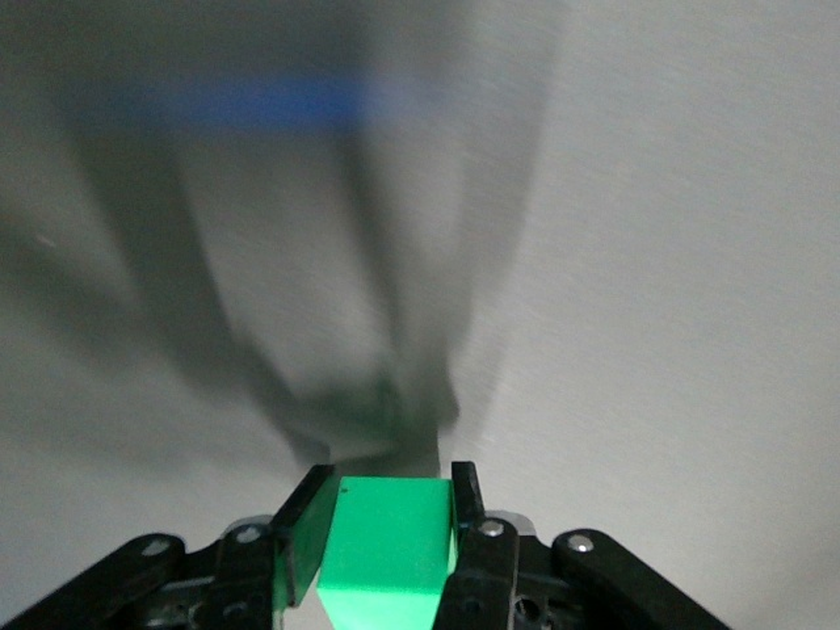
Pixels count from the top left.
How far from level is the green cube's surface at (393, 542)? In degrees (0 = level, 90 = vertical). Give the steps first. Normal (right, down, forward): (0.06, -0.76, -0.65)
Up: (0.12, 0.61, -0.78)
Result: 87 degrees
